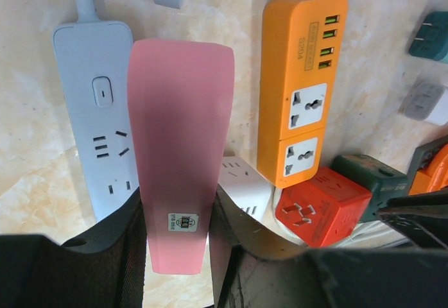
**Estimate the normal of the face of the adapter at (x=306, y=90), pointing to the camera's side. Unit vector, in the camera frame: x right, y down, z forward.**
[0.46, 0.47, -0.75]

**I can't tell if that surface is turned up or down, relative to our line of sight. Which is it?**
down

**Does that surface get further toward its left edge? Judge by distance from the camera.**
nope

